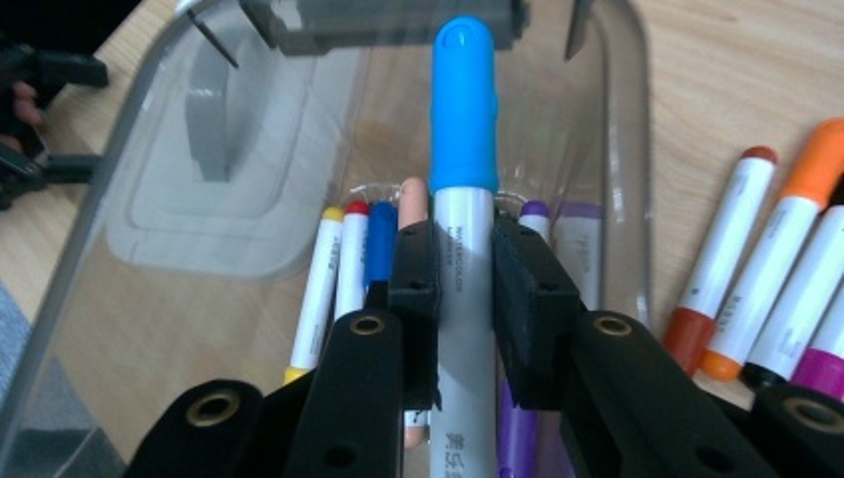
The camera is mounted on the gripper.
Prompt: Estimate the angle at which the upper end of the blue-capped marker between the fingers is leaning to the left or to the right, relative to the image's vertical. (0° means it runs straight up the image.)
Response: 2° to the right

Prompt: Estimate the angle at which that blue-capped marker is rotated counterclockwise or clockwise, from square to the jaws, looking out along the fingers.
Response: 2° clockwise

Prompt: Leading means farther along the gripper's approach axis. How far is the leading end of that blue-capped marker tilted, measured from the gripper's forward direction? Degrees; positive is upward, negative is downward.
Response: 69

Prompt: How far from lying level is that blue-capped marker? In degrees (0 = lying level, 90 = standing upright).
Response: 13°

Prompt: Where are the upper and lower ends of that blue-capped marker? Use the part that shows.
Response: [467, 16] and [461, 192]

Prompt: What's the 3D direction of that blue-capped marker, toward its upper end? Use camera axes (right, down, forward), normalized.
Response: x=0.04, y=-1.00, z=0.06

